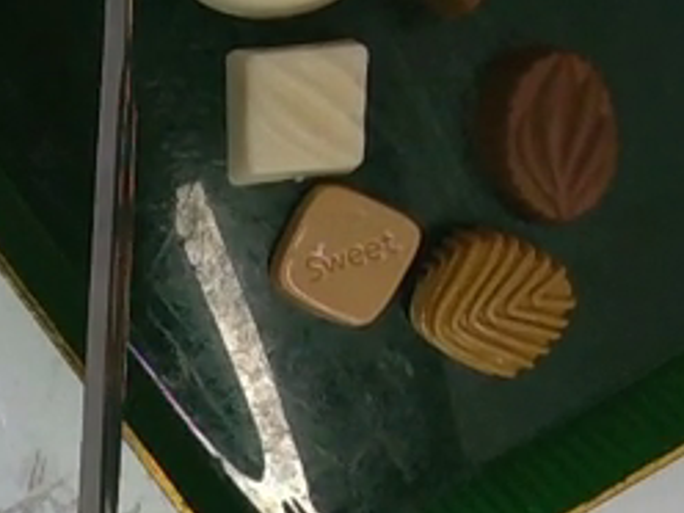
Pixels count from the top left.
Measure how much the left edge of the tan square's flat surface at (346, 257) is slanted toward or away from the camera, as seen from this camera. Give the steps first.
Normal (right, down, forward): x=0.19, y=0.14, z=-0.97
Result: 11 degrees toward the camera.

